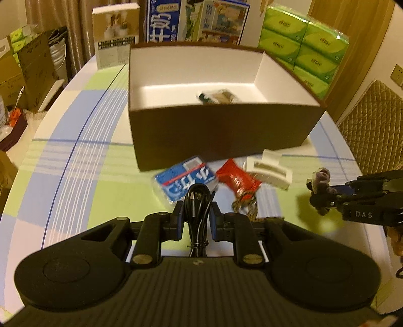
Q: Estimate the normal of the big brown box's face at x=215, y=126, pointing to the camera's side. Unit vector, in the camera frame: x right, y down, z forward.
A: x=0.28, y=0.80, z=-0.53
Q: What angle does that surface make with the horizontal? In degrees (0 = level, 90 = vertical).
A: 89 deg
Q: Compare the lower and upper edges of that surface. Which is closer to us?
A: upper
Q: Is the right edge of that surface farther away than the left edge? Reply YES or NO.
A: YES
